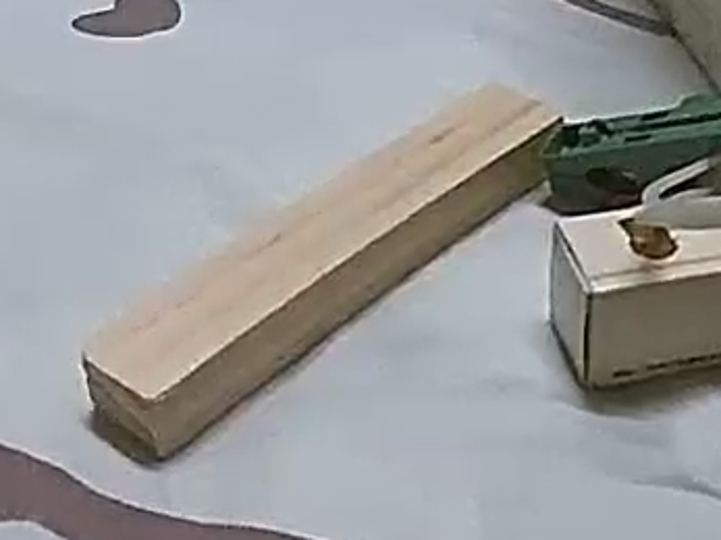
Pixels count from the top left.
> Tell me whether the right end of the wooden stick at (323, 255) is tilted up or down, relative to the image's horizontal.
up
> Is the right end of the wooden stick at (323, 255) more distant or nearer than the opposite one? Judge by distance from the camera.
more distant
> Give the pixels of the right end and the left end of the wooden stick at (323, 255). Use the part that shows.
(551, 103) and (104, 420)
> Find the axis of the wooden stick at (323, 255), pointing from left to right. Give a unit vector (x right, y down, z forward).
(0.67, -0.49, 0.56)
